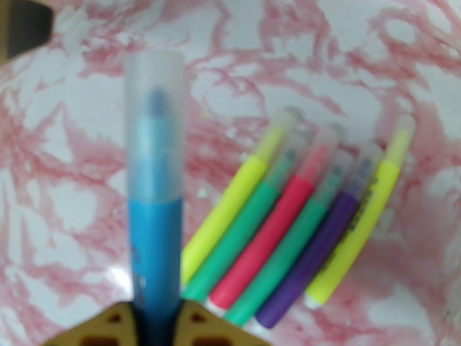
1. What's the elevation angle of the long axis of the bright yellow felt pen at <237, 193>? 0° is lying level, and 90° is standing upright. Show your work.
Ends: lower <175, 278>; upper <293, 105>
Axis, upper to lower (right, down, forward): (-0.56, 0.82, -0.08)
Up: (-0.23, -0.17, -0.96)
Result: 4°
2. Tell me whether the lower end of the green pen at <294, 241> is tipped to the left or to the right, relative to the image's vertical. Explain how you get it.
Ends: lower <231, 323>; upper <346, 151>
Result: Left
